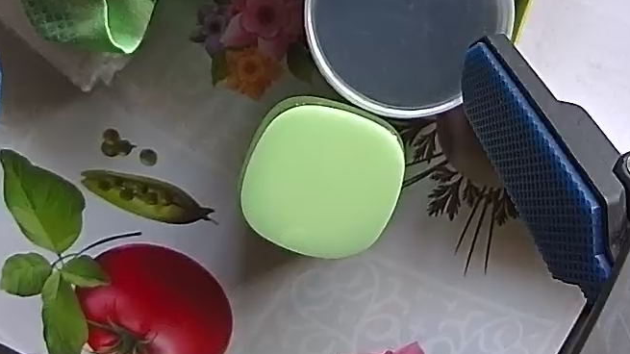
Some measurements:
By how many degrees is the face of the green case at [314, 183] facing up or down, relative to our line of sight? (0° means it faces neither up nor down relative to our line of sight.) 5° down
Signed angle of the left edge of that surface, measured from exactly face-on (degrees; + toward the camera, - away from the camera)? 0
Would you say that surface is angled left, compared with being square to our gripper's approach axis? Yes
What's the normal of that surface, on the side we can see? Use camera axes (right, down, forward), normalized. (0.01, 0.08, -1.00)
